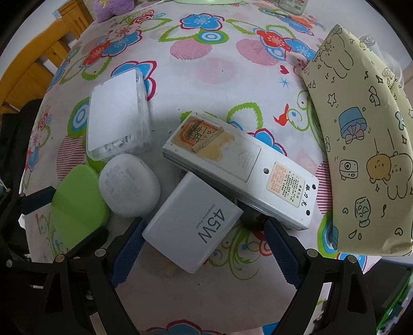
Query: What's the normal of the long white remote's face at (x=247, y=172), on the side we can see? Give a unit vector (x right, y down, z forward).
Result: x=0.06, y=-0.32, z=-0.94
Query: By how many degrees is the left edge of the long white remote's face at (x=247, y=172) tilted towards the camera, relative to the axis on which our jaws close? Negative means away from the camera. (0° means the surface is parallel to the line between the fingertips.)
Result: 3
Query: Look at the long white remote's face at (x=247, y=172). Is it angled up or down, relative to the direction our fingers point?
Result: Up.
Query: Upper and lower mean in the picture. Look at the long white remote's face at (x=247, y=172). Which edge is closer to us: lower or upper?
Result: Lower.
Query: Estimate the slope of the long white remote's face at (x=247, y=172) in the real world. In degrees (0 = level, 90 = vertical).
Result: 7°.
